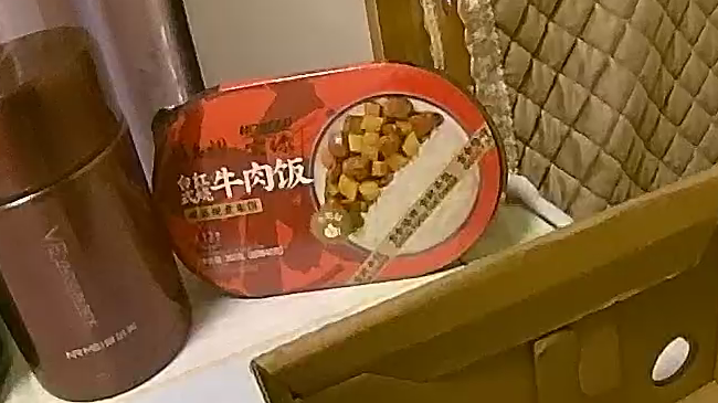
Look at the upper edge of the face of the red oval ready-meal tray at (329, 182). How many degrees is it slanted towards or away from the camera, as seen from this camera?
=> 15 degrees towards
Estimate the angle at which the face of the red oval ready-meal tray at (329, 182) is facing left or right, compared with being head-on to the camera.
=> 8 degrees left
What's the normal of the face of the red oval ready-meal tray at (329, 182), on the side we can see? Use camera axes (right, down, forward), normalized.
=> x=-0.10, y=0.28, z=-0.96
